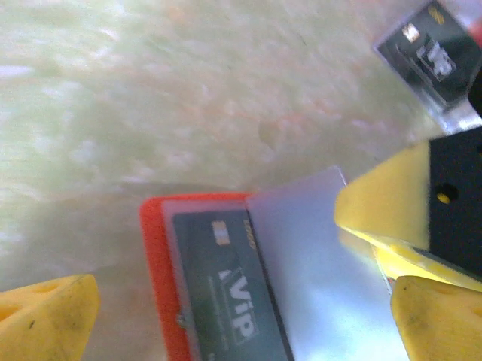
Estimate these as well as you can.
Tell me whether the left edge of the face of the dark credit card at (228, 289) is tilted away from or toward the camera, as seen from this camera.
Toward the camera
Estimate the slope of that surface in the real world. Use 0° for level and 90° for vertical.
22 degrees
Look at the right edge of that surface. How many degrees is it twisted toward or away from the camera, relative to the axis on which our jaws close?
Away from the camera by 41 degrees
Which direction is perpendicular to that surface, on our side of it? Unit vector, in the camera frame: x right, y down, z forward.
[0.65, -0.36, -0.67]
